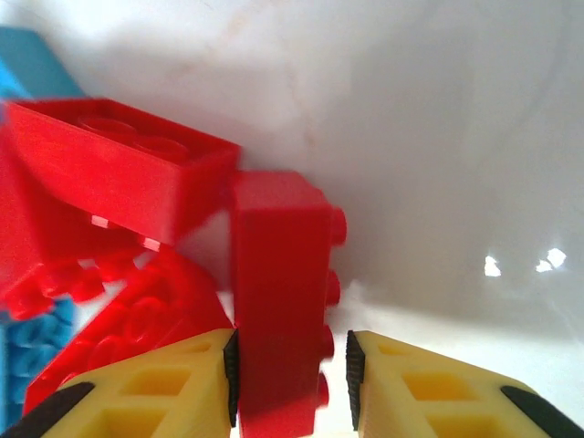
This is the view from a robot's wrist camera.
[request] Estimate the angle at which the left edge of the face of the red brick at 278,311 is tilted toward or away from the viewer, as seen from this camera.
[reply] 9° toward
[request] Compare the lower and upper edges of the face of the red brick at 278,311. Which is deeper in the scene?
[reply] Lower
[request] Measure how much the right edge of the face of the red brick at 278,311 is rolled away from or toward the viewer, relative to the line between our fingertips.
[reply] 10° away
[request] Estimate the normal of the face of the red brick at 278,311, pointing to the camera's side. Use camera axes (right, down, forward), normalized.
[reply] [0.16, 0.34, -0.93]
